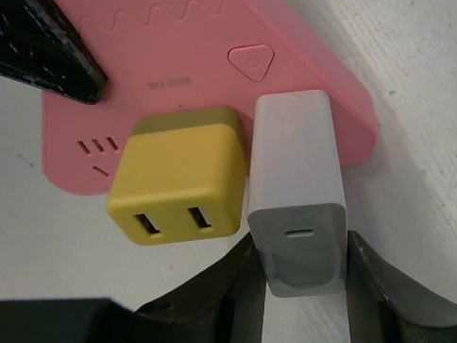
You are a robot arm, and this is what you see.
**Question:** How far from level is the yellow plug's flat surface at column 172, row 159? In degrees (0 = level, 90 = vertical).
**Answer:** 39 degrees

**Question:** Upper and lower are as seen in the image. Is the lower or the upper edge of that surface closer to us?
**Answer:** Lower

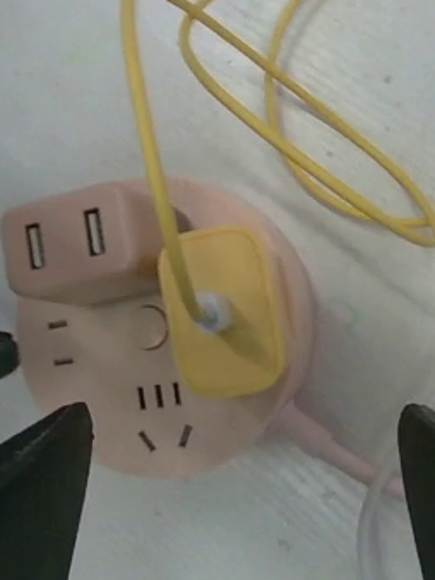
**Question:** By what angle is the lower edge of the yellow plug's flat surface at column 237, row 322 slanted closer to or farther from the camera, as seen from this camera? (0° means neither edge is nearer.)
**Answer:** 0 degrees

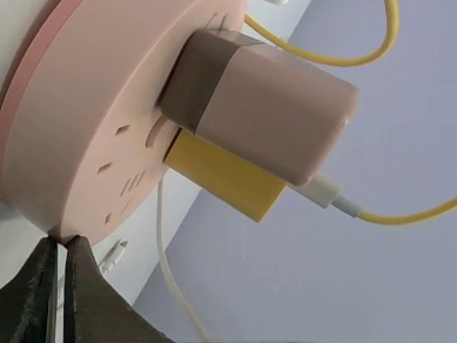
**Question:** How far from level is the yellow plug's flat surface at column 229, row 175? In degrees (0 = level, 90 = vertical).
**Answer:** 88 degrees

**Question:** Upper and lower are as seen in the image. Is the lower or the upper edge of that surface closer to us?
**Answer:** Upper

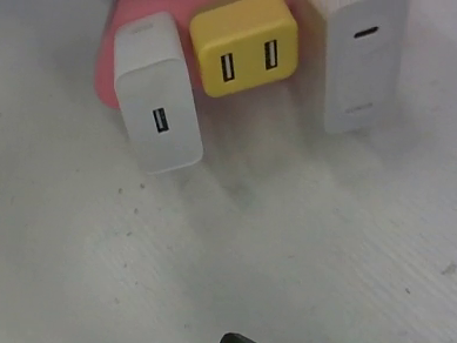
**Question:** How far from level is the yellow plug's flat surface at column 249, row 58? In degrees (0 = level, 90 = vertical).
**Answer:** 54 degrees

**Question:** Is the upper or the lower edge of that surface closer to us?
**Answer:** Upper

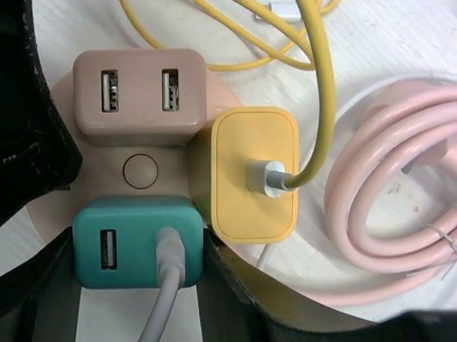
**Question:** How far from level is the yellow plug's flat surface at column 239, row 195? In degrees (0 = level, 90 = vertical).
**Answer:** 1 degree

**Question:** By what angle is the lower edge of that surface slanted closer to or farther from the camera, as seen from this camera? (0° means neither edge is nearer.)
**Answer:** Farther by 6 degrees

